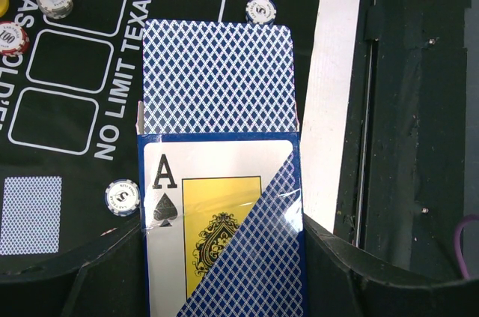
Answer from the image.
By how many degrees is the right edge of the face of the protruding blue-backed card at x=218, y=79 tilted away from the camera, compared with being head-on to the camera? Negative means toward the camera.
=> 5
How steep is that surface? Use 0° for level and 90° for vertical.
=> 2 degrees
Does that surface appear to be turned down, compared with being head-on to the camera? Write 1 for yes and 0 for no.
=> 0
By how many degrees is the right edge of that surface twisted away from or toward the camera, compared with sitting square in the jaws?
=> away by 9 degrees
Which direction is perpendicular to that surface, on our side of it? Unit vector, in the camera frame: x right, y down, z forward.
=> [0.14, -0.20, -0.97]
